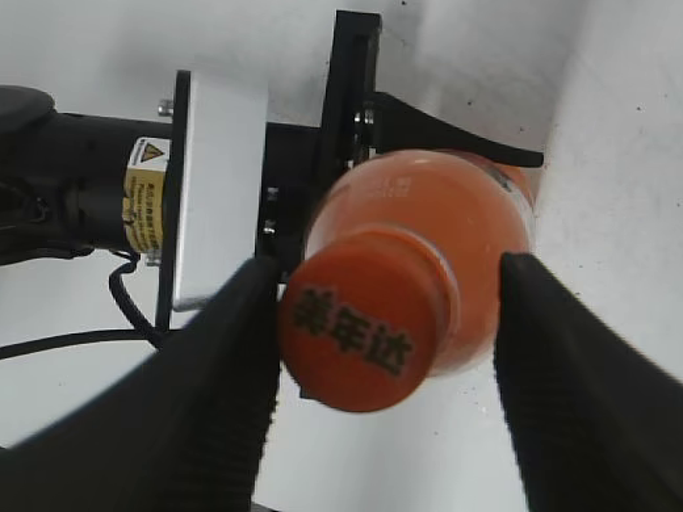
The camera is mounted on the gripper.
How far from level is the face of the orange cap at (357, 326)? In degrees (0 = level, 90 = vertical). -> 28 degrees
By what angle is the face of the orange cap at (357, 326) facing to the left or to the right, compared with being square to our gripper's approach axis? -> right by 1 degree
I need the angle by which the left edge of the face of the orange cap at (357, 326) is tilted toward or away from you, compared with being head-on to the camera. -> away by 1 degree
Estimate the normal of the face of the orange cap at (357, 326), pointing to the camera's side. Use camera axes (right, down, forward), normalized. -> (-0.05, -0.20, -0.98)
